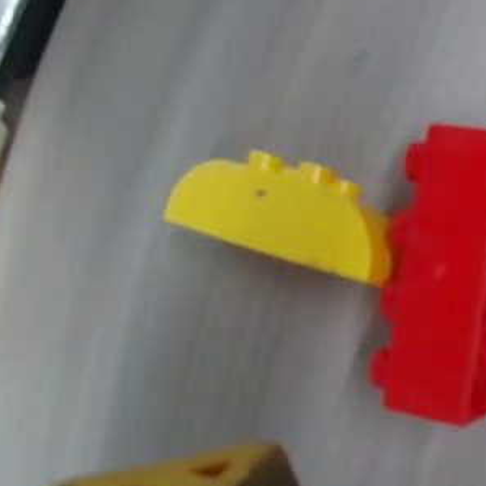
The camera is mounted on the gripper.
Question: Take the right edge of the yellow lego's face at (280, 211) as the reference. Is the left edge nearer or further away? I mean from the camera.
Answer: further away

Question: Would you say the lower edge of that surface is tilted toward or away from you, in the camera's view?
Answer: toward

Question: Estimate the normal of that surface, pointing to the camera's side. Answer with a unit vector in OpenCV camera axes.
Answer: x=-0.57, y=-0.12, z=-0.81

